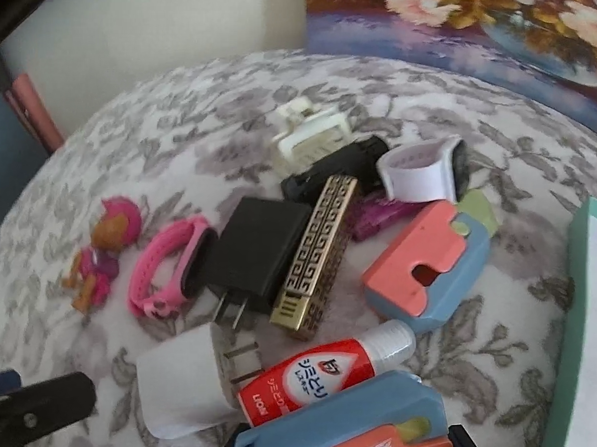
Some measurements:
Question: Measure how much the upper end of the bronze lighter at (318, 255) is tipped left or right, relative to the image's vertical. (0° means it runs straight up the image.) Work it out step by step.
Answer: Ends: upper (347, 175); lower (291, 336)
Result: right by 19°

